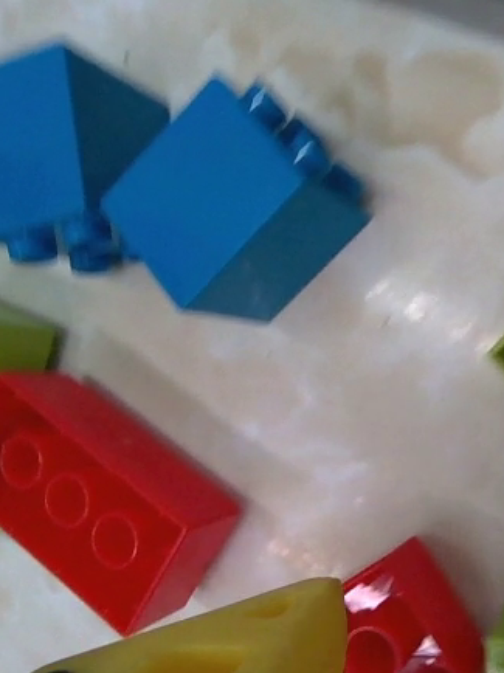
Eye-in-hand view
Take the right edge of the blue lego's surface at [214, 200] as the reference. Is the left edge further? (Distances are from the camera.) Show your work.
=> Normal (right, down, forward): [-0.56, -0.07, -0.82]
Result: Yep.
